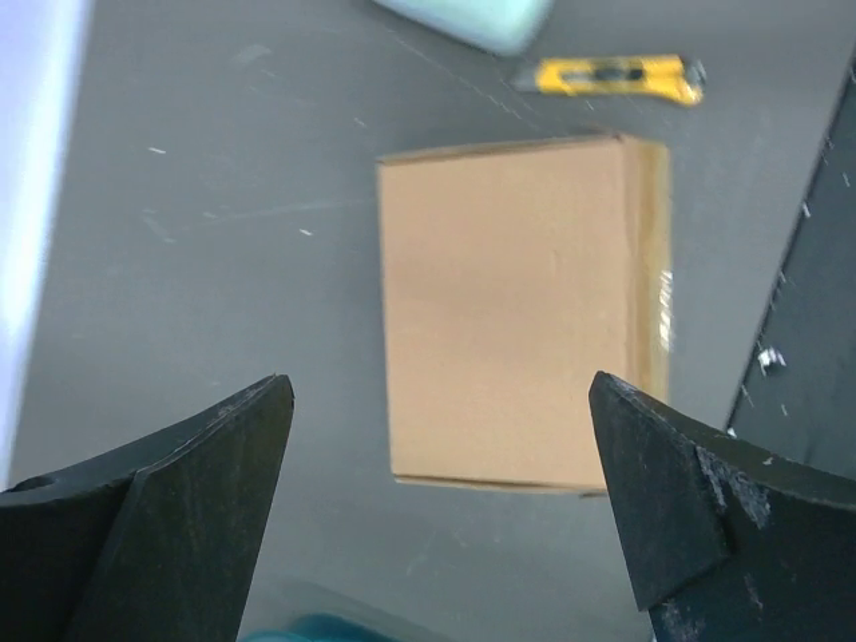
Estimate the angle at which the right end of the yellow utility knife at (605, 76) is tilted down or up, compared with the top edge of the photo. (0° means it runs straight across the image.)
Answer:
0 degrees
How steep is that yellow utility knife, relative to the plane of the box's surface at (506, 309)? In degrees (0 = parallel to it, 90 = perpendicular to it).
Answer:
2 degrees
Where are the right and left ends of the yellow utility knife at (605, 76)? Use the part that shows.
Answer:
(707, 75) and (513, 77)
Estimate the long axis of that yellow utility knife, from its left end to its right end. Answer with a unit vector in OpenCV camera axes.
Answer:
(0.96, 0.09, -0.25)
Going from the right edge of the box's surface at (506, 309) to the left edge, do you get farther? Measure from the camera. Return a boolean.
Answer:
true
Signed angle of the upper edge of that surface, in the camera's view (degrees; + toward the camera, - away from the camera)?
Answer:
3
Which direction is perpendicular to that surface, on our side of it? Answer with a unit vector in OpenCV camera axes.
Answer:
(-0.29, 0.07, -0.95)
